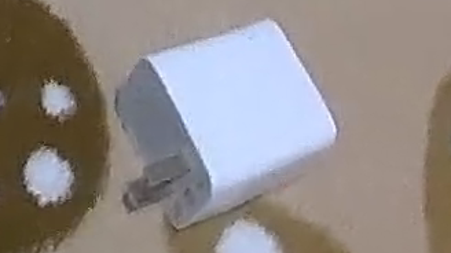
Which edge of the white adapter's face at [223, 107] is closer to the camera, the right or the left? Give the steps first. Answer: Normal (right, down, forward): (0.46, -0.53, -0.71)
Result: The left edge.
